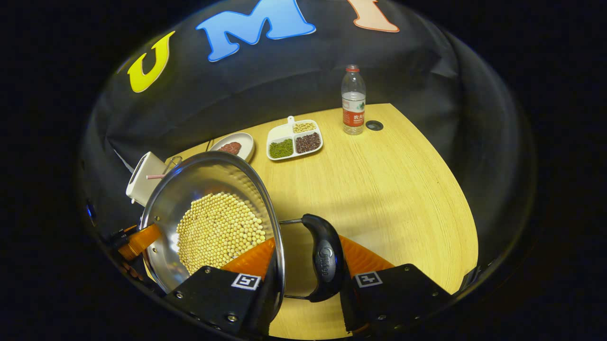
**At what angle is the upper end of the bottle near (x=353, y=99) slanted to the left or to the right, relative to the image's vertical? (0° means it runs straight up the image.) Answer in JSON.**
{"direction": "none", "degrees": 0}

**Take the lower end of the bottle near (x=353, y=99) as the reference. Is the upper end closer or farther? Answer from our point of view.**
closer

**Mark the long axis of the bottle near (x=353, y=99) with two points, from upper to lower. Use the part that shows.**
(x=351, y=64) and (x=352, y=134)

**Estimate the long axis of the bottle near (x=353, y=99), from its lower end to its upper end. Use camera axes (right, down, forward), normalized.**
(-0.13, -0.70, -0.70)

